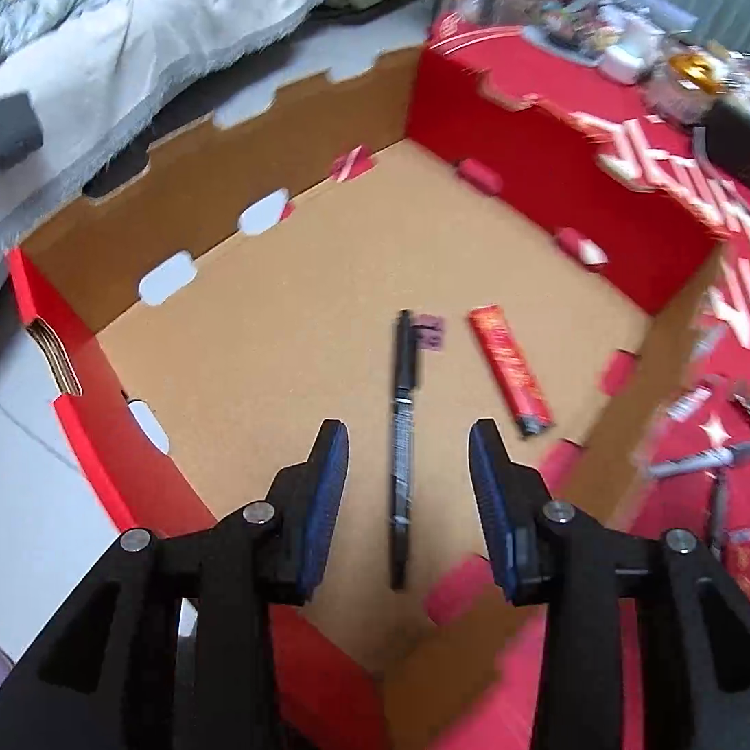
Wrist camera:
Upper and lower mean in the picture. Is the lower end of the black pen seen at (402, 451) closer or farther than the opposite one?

closer

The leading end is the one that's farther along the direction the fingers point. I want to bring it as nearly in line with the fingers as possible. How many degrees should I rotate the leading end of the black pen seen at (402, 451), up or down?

turn it 45° down

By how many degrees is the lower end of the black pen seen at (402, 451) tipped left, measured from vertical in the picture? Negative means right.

2

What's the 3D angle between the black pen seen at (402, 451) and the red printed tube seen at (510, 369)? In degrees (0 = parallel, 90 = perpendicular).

21°

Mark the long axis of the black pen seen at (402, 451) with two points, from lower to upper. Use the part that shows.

(396, 591) and (407, 309)

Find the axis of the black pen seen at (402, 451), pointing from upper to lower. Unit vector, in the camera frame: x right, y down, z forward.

(-0.07, 0.92, -0.39)

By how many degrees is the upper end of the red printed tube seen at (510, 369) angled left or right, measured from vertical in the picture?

25° left

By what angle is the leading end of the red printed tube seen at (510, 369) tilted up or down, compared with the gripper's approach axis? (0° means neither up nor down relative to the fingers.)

46° up

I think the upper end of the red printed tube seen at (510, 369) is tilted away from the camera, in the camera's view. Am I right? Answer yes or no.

yes

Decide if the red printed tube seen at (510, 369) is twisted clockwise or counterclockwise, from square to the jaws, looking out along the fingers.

counterclockwise

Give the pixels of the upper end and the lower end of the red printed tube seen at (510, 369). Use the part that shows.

(480, 305) and (539, 433)

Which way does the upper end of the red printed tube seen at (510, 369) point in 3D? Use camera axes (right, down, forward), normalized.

(-0.29, -0.88, 0.38)

